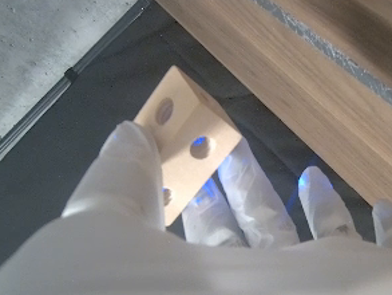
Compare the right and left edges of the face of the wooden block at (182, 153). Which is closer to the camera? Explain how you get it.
Normal (right, down, forward): [0.17, 0.40, -0.90]
Result: Left
